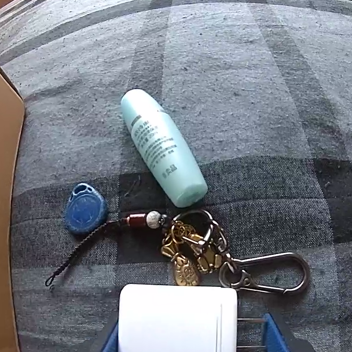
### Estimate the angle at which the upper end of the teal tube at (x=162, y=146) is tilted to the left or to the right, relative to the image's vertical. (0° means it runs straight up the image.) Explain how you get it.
Ends: upper (x=129, y=90); lower (x=195, y=202)
Result: 30 degrees to the left

